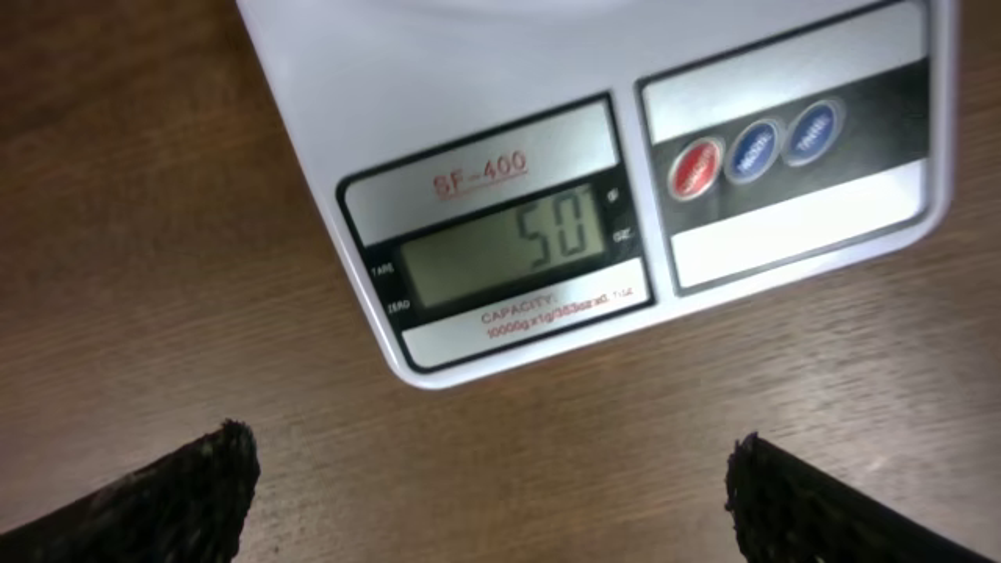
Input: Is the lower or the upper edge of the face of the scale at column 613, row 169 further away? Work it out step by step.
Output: Normal (right, down, forward): [0.05, 0.34, -0.94]
Result: lower
